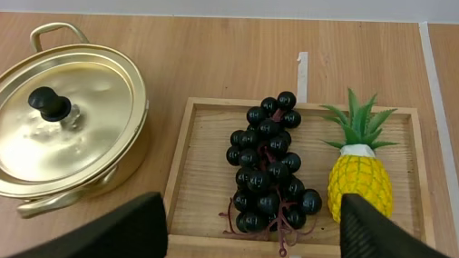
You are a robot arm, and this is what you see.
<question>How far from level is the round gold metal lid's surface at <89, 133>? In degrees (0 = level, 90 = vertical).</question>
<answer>2 deg.</answer>
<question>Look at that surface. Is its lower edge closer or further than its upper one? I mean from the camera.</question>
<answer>Closer.</answer>
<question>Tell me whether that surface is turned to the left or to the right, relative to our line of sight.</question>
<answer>To the left.</answer>
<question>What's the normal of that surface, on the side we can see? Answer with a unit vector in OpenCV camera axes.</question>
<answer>[-0.14, -0.47, -0.87]</answer>
